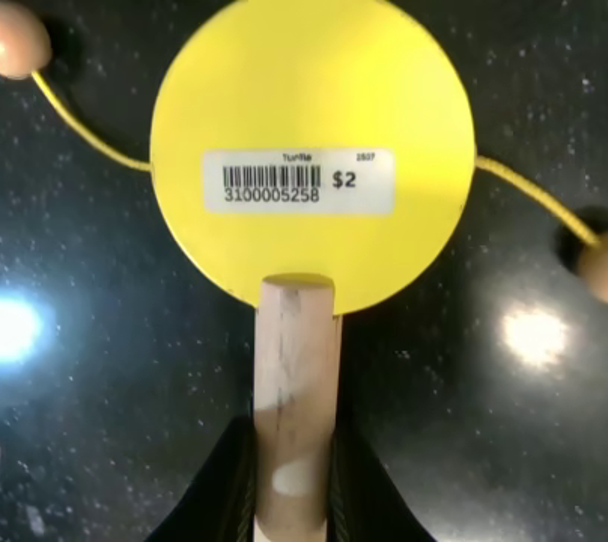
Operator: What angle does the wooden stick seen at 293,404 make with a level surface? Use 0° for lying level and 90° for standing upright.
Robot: 7 degrees
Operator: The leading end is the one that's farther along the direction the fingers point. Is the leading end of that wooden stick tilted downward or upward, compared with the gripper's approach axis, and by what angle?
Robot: 69 degrees upward
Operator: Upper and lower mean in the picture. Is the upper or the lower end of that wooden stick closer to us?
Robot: The upper end
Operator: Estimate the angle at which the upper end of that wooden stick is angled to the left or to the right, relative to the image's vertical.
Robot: 2 degrees to the right
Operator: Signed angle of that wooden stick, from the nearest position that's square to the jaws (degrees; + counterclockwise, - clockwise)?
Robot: 0
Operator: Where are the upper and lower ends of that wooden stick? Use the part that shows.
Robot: 297,281 and 289,541
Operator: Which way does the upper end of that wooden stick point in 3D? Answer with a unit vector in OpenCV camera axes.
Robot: x=0.03, y=-0.99, z=-0.12
